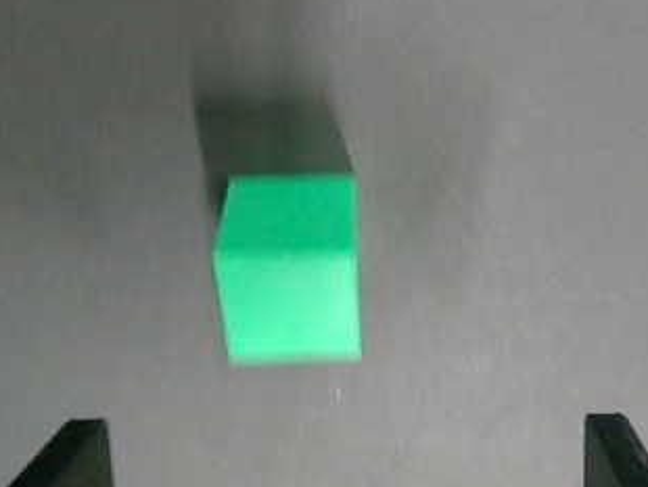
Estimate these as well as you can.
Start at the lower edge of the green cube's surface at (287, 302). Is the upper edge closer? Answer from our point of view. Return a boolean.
true

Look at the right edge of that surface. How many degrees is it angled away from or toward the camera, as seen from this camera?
toward the camera by 8 degrees

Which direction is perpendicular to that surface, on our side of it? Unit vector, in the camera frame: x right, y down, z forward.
[-0.08, 0.55, -0.83]

